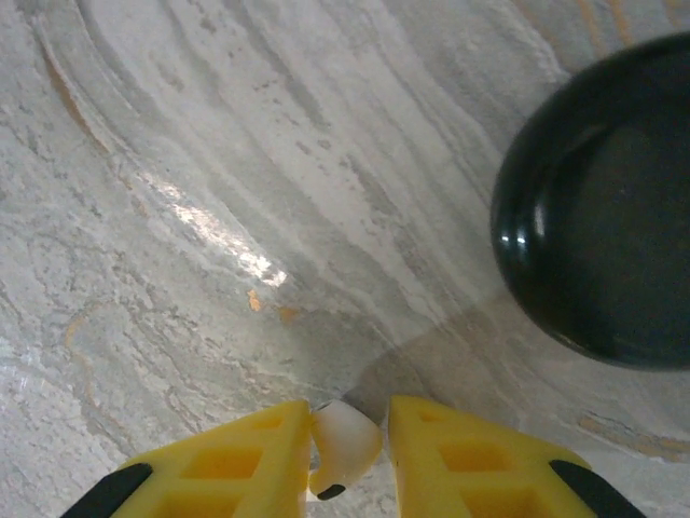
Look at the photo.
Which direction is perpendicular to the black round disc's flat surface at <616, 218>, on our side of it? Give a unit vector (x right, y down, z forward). (-0.23, 0.25, -0.94)
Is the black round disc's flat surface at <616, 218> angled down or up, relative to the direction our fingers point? up
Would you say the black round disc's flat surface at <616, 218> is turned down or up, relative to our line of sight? down
